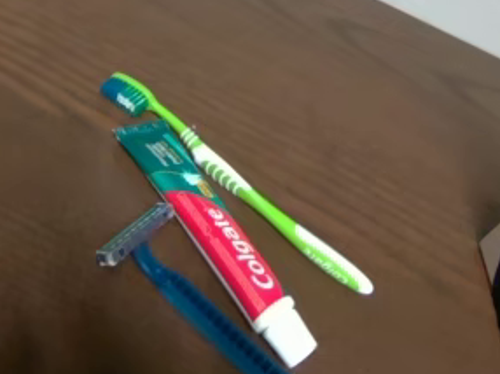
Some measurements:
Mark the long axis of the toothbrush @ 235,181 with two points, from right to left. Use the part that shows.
368,296 and 112,74
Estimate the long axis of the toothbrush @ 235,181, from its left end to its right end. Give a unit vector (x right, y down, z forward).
[0.76, 0.64, -0.14]
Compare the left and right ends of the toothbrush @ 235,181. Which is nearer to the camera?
right
